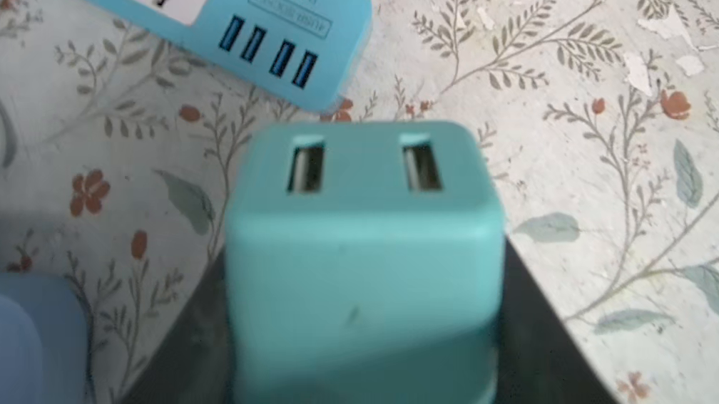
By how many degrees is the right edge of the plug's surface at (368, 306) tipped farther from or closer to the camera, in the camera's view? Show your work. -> Normal (right, down, forward): (0.02, 0.59, -0.81)
Result: farther by 3 deg
